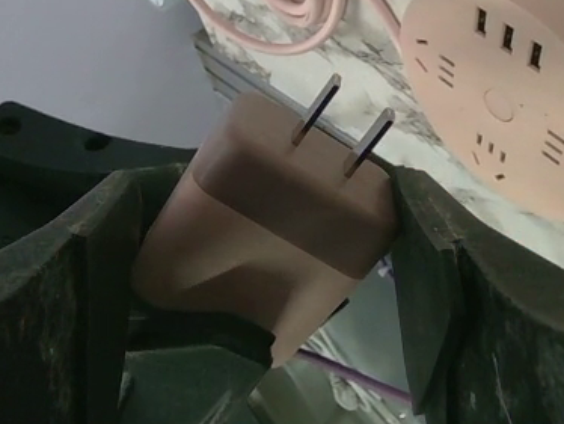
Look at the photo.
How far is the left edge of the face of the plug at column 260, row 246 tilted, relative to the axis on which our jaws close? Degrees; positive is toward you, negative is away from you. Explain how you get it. Normal (right, down, forward): [-0.11, 0.53, -0.84]
Line between the fingertips: [1.00, -0.01, -0.02]
Result: -6
